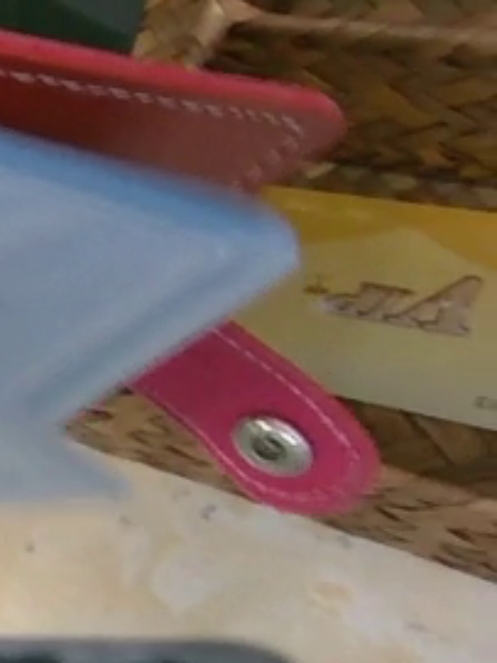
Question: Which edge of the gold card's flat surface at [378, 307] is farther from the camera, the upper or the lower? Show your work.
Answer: Normal (right, down, forward): [-0.01, -0.25, -0.97]
Result: upper

